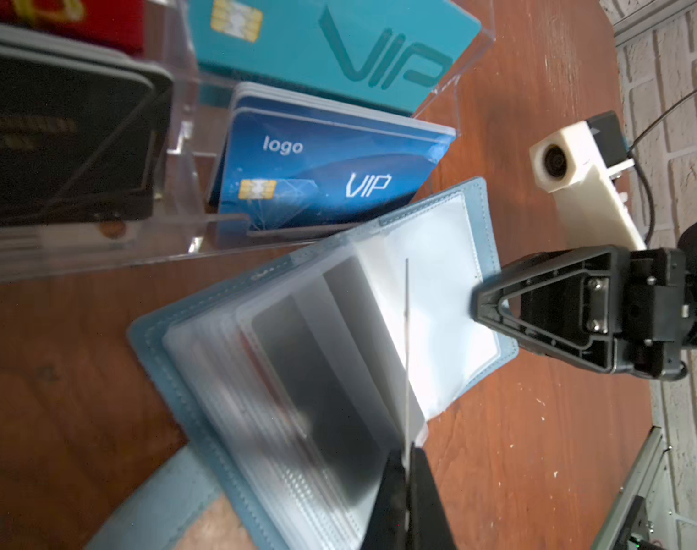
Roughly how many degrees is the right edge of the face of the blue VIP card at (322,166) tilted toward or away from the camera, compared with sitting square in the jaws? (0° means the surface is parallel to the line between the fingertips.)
28° away from the camera
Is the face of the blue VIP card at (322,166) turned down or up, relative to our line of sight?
down
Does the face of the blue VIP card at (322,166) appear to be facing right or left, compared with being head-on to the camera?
right
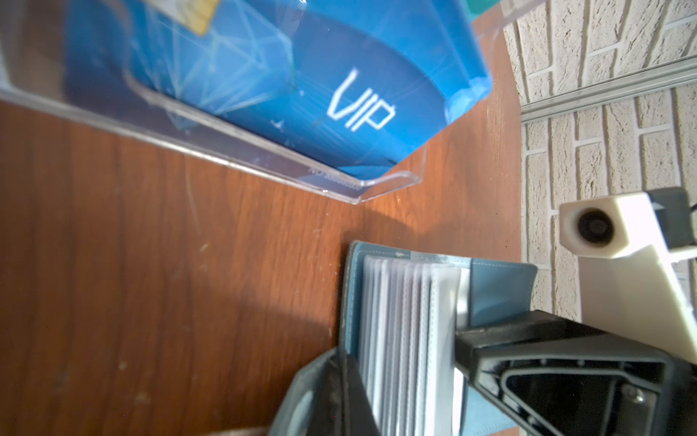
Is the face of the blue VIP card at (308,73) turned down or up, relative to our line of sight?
down
